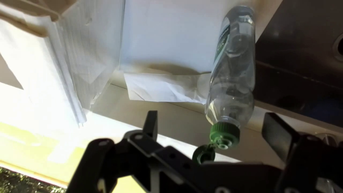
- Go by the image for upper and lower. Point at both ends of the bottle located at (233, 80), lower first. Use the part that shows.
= (224, 149) and (241, 5)
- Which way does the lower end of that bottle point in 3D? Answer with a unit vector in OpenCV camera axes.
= x=-0.25, y=0.84, z=-0.49
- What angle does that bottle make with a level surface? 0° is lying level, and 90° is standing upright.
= 82°.
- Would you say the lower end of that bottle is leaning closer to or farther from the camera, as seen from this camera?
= Closer to the camera.
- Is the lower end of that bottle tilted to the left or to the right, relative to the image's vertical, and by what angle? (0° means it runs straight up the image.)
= 7° to the left.
